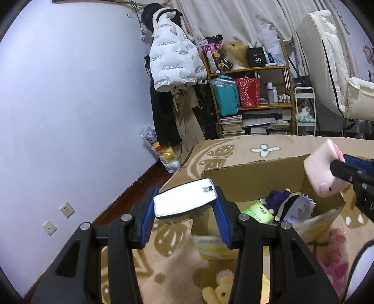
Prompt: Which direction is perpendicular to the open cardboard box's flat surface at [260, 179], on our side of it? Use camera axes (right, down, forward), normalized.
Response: (-0.17, 0.49, -0.86)

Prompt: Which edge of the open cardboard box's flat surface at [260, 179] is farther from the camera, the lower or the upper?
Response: Lower

